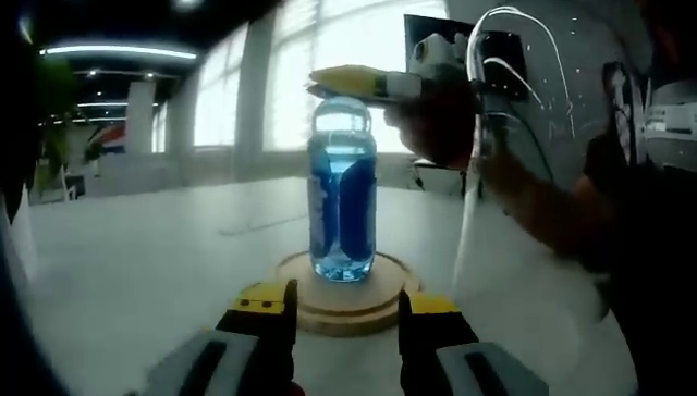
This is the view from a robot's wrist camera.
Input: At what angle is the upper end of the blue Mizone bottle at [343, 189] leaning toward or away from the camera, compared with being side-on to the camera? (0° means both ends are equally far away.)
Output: Toward the camera by 9 degrees.
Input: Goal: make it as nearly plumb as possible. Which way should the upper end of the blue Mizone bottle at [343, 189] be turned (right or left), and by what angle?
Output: 0 degrees.
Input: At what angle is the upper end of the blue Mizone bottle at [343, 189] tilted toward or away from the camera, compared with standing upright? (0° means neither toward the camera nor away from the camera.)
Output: Away from the camera by 1 degree.
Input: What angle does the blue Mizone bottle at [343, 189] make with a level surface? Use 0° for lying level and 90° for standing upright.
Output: 89 degrees.
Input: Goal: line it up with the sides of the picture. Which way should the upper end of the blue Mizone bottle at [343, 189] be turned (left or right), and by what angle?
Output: Turn it left by 1 degree.
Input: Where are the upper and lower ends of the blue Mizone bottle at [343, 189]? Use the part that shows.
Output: [345, 97] and [342, 281]
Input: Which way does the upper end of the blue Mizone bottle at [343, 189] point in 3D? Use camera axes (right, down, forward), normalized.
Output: [0.02, -0.98, -0.17]
